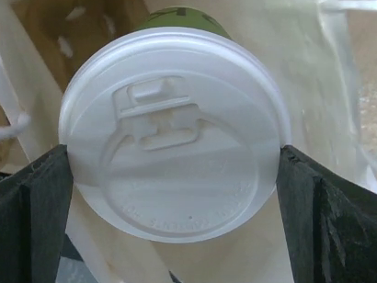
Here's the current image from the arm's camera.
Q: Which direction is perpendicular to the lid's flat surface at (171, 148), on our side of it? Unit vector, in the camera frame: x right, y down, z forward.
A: [0.00, 0.53, -0.85]
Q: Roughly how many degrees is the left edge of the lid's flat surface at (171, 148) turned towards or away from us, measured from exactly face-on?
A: away by 2°
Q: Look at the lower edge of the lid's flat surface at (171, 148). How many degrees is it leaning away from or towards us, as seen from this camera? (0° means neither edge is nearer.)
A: away by 33°
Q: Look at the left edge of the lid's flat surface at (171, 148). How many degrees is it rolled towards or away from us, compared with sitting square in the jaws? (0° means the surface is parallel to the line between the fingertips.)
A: away by 1°
